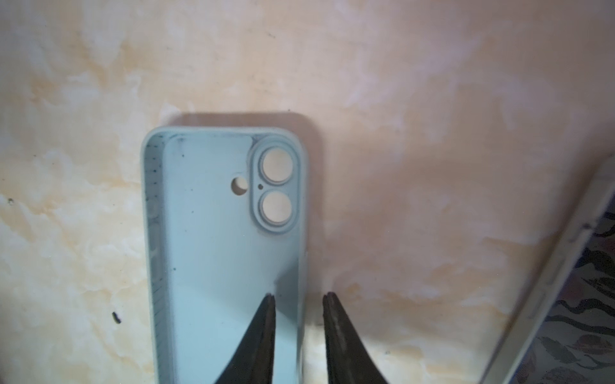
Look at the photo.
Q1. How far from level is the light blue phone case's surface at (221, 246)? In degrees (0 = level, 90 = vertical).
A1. 2°.

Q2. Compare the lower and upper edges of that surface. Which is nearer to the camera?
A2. The upper edge.

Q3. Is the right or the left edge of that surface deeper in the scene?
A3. The left edge.

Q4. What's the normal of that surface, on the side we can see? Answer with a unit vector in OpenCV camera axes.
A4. x=-0.09, y=0.17, z=-0.98

